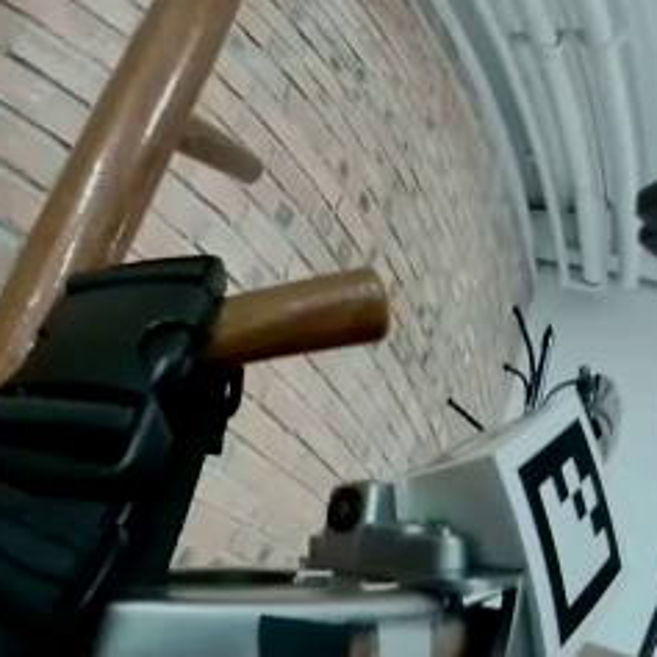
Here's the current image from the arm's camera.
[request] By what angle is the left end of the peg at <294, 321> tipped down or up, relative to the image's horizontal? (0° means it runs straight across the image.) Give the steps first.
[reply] Ends: left <205, 340>; right <390, 304>
Result: 11 degrees down
